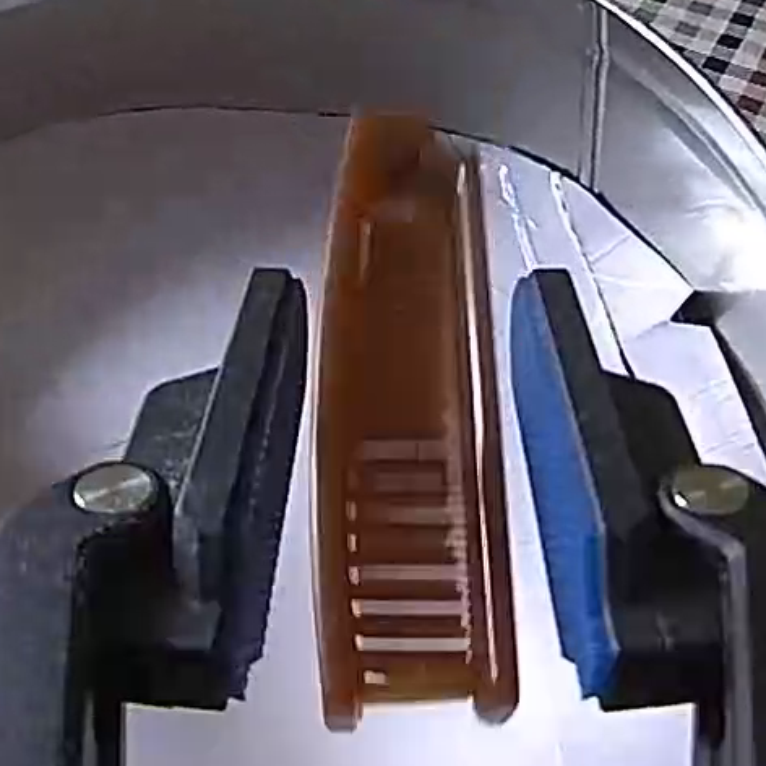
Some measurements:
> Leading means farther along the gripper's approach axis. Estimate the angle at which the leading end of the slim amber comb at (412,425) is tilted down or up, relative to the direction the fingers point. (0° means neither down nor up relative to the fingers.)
Up by 34°.
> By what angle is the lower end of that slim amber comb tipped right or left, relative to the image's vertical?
Left by 1°.
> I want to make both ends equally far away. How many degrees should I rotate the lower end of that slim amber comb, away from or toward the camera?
Turn it away from the camera by 22°.
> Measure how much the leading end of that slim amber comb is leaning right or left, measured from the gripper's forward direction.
Right by 1°.
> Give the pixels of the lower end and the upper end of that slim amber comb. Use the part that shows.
(407,730) and (415,116)
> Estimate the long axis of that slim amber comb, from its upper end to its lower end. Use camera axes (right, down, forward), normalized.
(-0.03, 0.93, -0.37)
